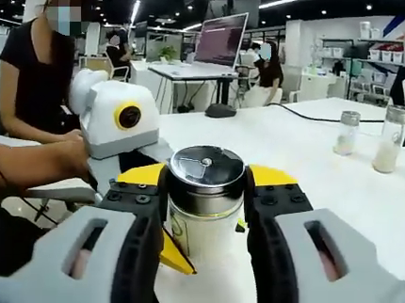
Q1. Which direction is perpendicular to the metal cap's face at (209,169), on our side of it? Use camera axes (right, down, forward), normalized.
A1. x=0.02, y=-0.83, z=-0.56

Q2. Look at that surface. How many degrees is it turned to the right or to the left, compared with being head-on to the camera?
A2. Right by 3 degrees

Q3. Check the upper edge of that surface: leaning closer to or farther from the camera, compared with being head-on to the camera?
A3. Farther

